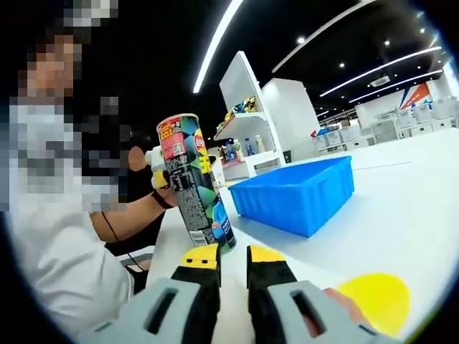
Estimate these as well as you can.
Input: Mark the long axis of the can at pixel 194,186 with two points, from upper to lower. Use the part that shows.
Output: 175,115 and 220,254
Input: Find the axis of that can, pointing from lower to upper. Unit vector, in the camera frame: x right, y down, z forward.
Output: (-0.30, -0.96, -0.01)
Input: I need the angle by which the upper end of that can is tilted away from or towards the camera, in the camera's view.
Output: 2 deg towards
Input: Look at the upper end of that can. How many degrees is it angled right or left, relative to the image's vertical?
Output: 18 deg left
